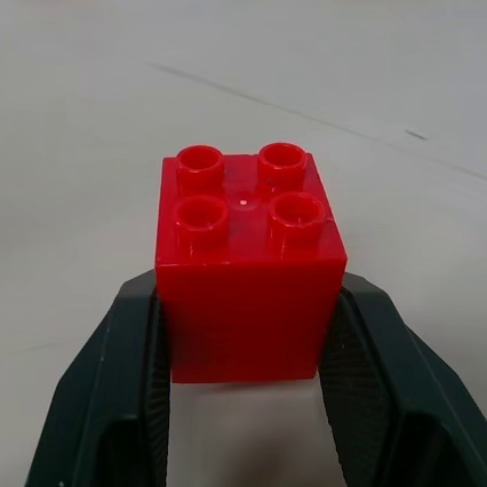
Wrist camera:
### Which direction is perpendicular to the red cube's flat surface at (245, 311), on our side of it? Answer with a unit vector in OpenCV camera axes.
(0.09, 0.61, -0.78)

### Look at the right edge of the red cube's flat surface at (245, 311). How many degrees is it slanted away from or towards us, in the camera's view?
7° away from us

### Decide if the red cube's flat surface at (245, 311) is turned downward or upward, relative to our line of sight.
Downward

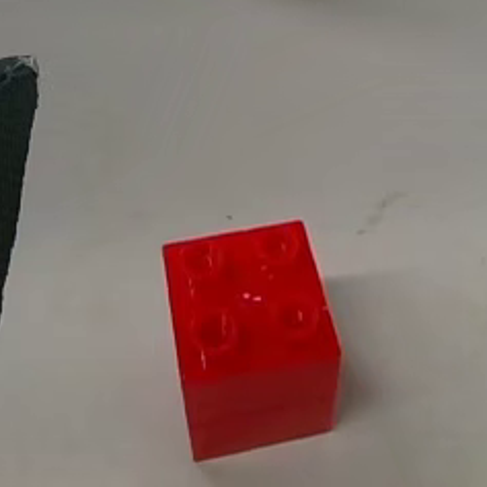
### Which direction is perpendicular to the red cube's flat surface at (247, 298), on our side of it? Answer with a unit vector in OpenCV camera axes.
(-0.04, -0.48, -0.87)

